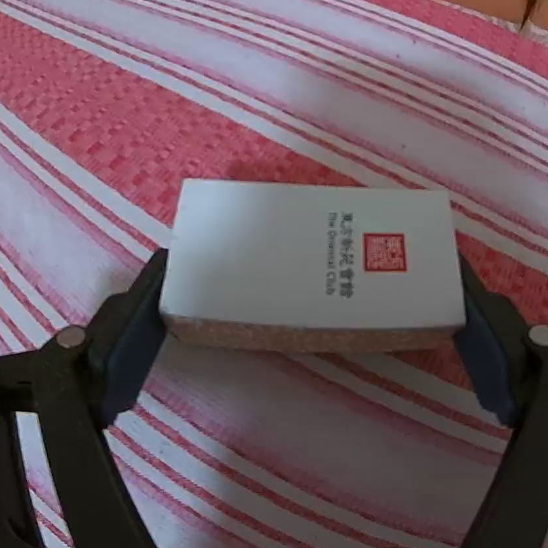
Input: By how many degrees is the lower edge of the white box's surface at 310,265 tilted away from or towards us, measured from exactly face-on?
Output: 23 degrees towards
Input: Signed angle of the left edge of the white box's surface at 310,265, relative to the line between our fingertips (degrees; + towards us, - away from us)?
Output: -1
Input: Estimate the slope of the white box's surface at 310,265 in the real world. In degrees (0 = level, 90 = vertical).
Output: 4 degrees
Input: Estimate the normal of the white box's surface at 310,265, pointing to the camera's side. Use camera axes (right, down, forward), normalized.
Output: (-0.07, -0.36, -0.93)
